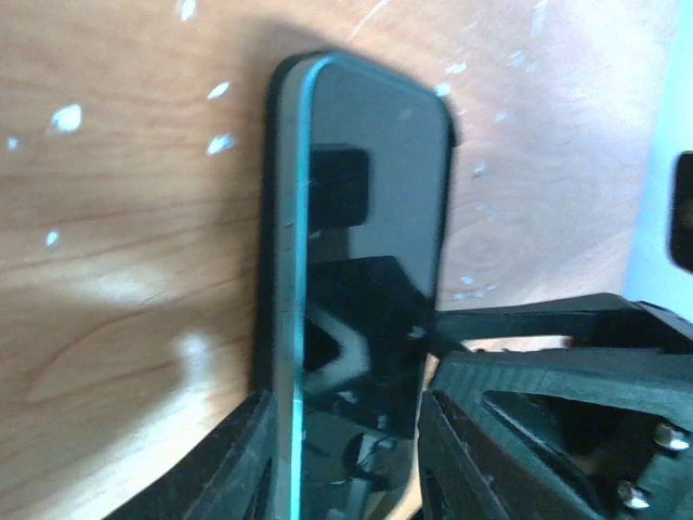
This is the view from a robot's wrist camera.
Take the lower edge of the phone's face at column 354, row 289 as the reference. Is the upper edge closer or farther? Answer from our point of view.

closer

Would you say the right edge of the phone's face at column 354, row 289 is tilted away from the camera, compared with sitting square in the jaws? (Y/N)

Y

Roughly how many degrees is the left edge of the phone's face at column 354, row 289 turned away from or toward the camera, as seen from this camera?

toward the camera by 49°

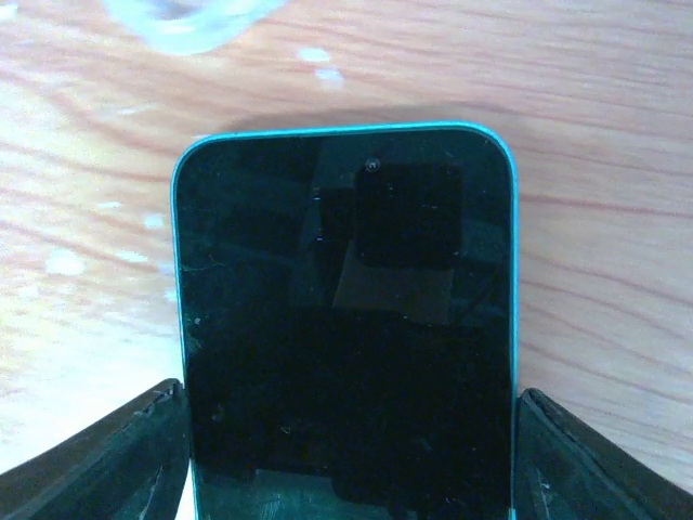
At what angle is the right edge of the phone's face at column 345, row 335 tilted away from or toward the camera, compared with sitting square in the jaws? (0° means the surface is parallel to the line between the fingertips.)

toward the camera by 3°

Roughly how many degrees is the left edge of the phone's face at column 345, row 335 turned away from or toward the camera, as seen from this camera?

away from the camera by 4°

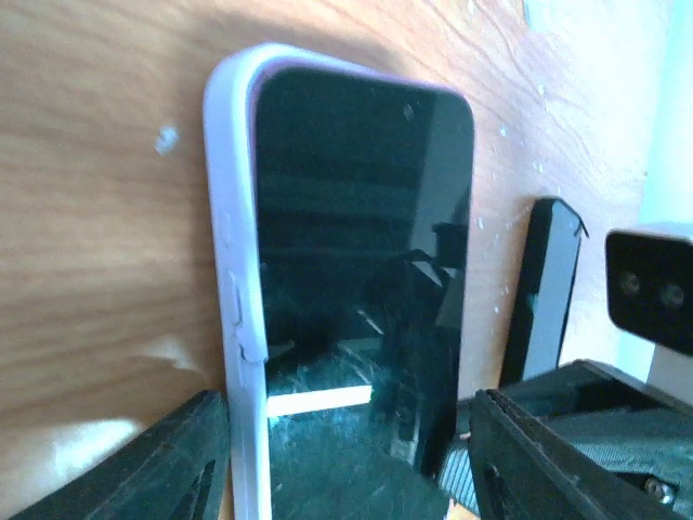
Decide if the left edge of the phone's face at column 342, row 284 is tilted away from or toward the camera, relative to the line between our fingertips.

toward the camera

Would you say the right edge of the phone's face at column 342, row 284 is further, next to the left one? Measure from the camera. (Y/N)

Y

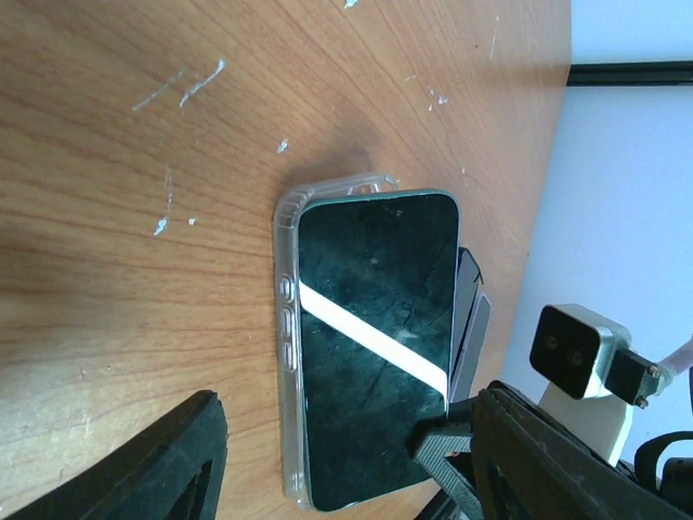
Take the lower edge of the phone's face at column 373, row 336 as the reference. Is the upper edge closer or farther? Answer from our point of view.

closer

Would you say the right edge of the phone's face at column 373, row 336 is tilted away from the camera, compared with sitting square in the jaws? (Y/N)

Y

